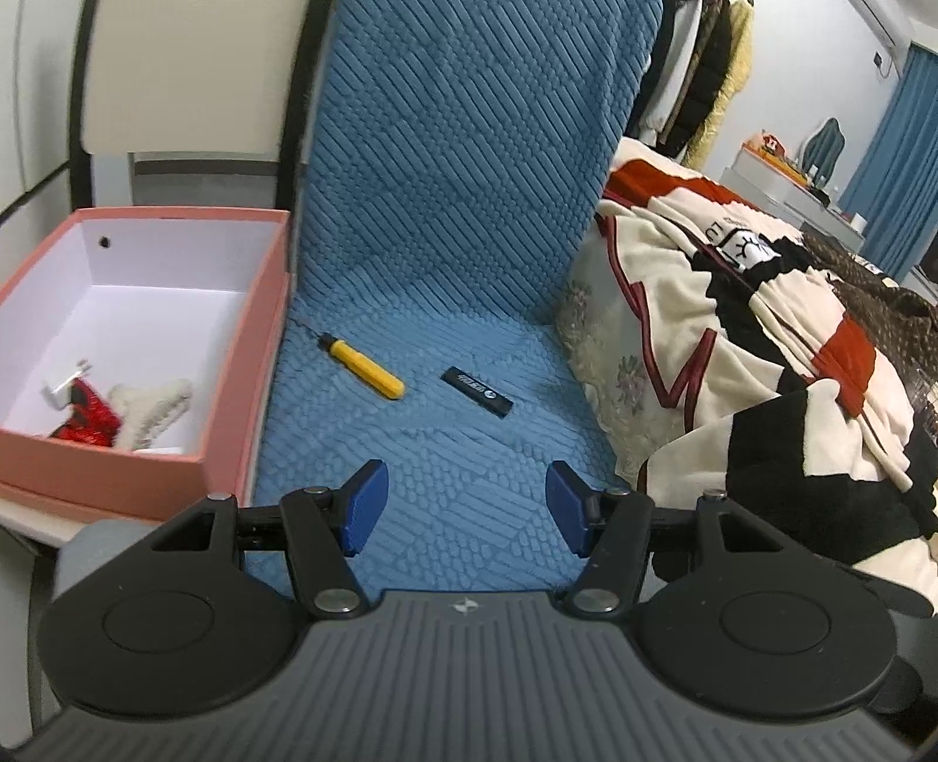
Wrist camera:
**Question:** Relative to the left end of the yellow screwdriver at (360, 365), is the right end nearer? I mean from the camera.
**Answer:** yes

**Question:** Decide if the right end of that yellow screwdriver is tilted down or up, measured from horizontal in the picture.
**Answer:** down

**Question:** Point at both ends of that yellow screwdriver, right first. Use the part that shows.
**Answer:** (403, 395) and (318, 334)

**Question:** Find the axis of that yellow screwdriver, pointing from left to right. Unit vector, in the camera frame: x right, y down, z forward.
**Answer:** x=0.81, y=0.53, z=-0.23

